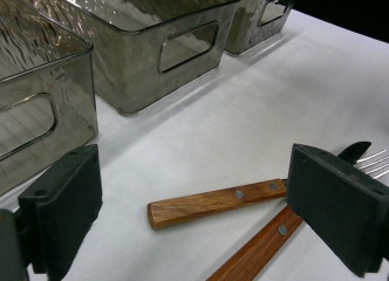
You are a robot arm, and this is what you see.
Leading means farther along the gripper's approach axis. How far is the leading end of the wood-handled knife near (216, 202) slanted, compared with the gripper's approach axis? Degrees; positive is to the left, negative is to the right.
-73
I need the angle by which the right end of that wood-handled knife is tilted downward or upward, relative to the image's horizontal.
13 deg up
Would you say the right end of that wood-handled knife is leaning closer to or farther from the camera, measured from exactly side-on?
farther
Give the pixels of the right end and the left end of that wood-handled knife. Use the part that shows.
(287, 186) and (148, 217)
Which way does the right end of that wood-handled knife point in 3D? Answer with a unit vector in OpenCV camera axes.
x=0.93, y=-0.14, z=0.33
